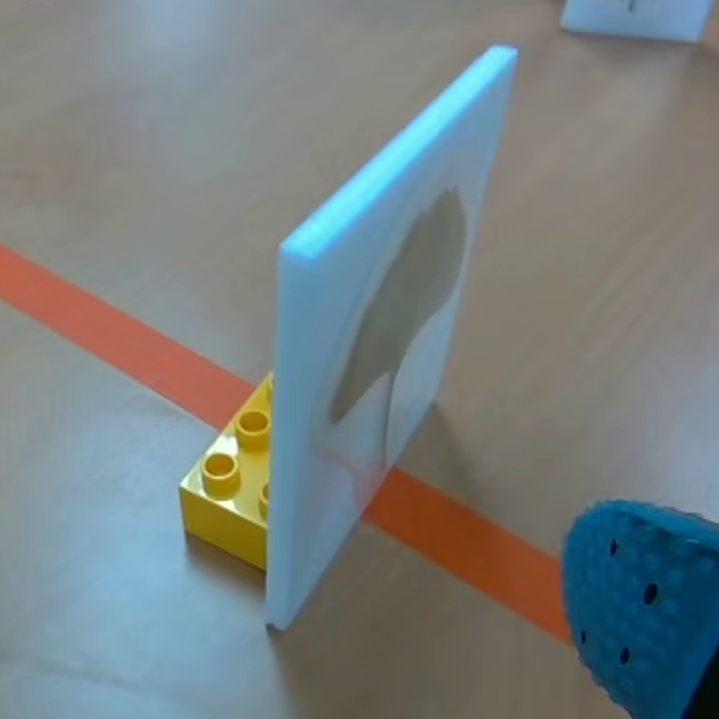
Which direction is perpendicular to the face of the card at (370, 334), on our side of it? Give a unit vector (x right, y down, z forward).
[0.89, 0.35, -0.28]
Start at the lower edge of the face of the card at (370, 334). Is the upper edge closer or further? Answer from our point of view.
closer
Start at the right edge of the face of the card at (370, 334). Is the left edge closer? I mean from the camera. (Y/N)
Y
